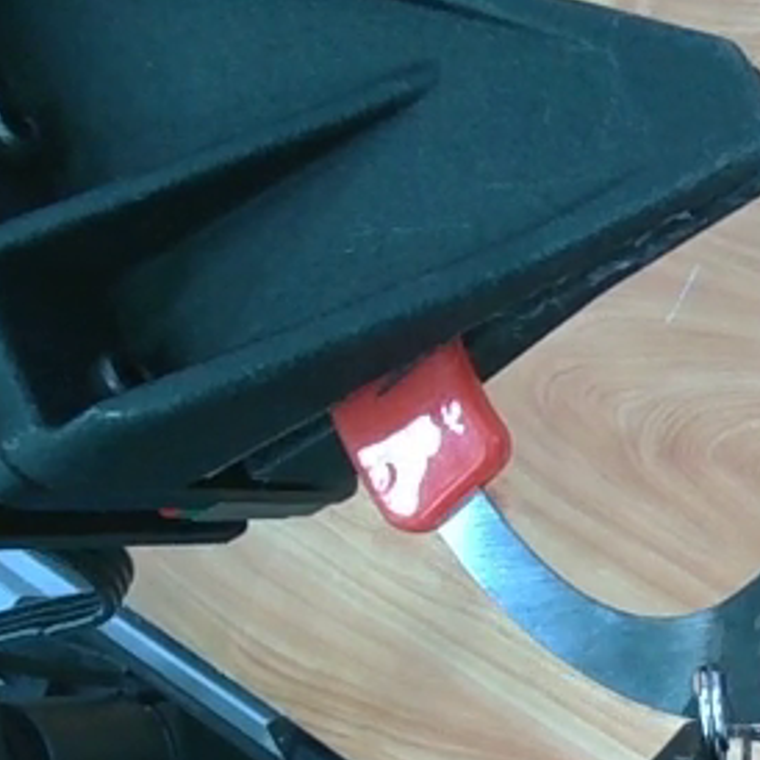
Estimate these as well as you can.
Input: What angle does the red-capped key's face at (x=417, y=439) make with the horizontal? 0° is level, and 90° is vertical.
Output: 18°
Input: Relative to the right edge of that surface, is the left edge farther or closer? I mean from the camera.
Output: farther
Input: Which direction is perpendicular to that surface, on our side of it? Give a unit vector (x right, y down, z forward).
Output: (-0.45, -0.03, -0.89)
